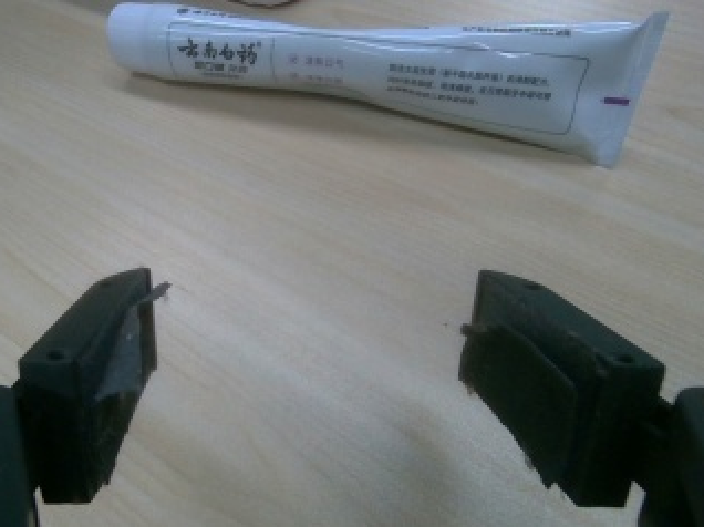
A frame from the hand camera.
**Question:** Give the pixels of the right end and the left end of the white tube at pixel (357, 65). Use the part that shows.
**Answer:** (640, 98) and (107, 38)

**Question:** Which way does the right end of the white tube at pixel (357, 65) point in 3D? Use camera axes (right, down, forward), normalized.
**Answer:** [0.97, 0.21, -0.08]

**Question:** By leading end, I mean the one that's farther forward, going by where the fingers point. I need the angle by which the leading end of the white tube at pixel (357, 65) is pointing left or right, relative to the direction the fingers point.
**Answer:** Left by 72 degrees

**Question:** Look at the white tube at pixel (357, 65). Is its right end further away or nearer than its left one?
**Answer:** Nearer

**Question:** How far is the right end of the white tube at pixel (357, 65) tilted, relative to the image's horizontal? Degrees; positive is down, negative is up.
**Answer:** 6

